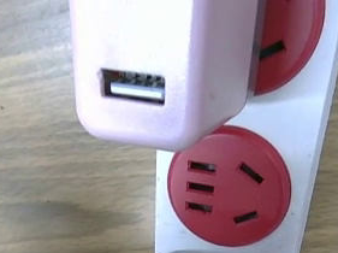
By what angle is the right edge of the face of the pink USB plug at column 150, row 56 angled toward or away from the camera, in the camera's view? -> 20 deg toward the camera
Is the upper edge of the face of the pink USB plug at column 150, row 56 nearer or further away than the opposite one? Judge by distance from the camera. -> Nearer
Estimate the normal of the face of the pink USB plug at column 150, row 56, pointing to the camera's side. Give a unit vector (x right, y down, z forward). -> x=-0.30, y=0.26, z=-0.92
